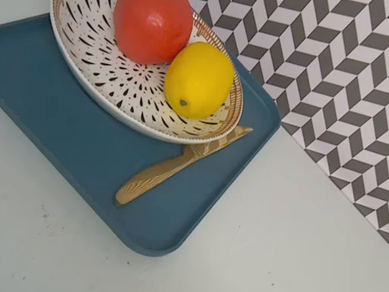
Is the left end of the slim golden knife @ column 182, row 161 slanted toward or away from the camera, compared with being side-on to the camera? Toward the camera.
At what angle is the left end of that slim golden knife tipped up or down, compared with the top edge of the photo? 27 deg down.
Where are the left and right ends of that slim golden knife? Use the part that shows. column 113, row 196 and column 250, row 126
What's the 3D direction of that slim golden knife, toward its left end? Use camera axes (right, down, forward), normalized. x=-0.60, y=0.27, z=-0.75
